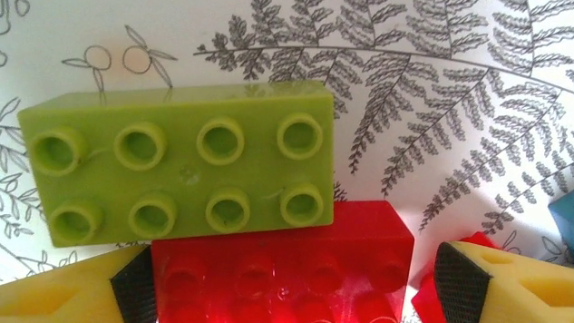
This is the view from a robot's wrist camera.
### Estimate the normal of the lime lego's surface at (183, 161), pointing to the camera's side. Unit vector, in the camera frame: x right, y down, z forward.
[0.08, 0.36, -0.93]

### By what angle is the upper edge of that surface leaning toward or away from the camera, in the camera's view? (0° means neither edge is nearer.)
21 degrees toward

